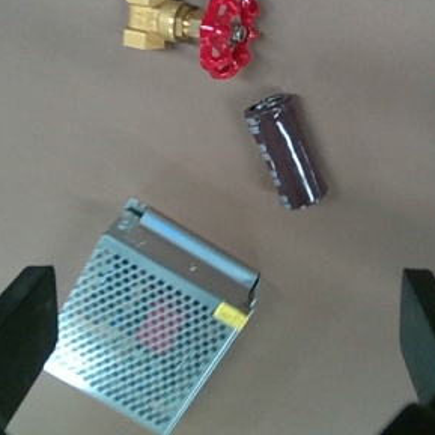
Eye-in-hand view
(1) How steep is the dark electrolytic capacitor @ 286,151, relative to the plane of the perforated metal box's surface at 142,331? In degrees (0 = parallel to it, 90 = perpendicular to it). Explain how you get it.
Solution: Ends: upper 266,98; lower 306,206
Axis, lower to upper (right, down, forward): x=-0.36, y=-0.89, z=-0.28
Other normal: x=-0.20, y=0.46, z=-0.86
Result: 5°
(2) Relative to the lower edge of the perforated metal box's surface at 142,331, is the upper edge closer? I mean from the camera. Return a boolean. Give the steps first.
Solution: Normal (right, down, forward): x=-0.20, y=0.46, z=-0.86
Result: true
